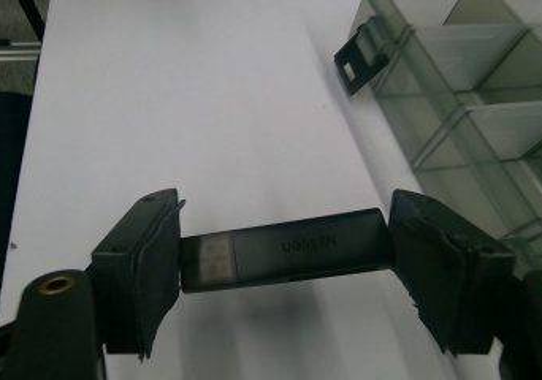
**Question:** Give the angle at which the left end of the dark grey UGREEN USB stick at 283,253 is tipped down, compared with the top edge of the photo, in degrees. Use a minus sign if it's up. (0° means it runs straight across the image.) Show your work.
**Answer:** Ends: left 179,265; right 390,240
Result: 7

